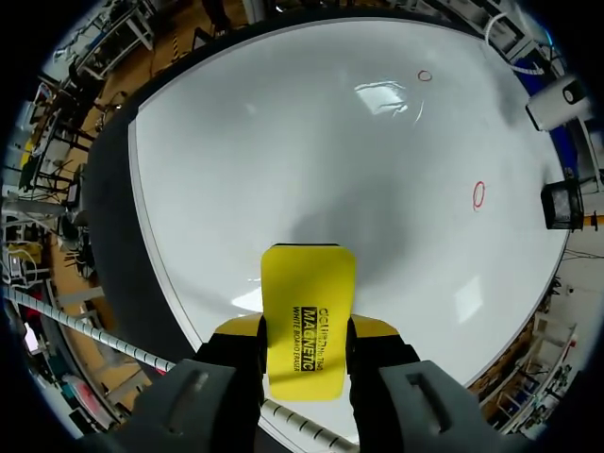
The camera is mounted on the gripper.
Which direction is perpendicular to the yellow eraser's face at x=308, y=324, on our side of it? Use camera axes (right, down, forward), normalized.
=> [-0.03, -0.07, -1.00]
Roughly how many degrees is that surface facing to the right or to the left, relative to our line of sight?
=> 0 degrees
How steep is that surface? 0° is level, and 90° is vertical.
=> 2 degrees
